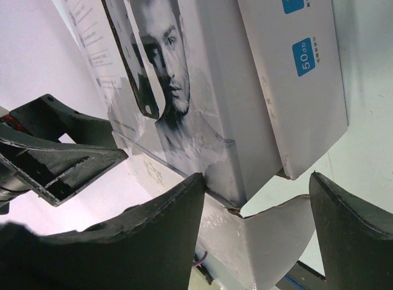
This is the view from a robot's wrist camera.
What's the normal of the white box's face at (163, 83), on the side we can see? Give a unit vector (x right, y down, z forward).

(-0.85, 0.36, -0.40)

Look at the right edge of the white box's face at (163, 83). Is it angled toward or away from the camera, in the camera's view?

toward the camera

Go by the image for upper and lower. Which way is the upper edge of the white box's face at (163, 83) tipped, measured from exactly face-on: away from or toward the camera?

toward the camera

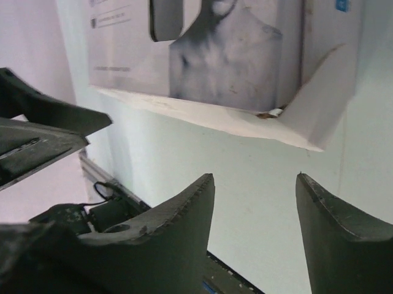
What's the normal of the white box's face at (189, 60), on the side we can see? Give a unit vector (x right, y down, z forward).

(-0.81, 0.12, -0.57)

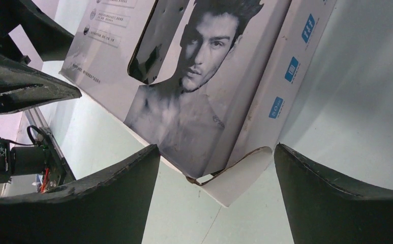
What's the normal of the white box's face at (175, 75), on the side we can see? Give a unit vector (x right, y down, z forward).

(-0.62, -0.19, -0.76)

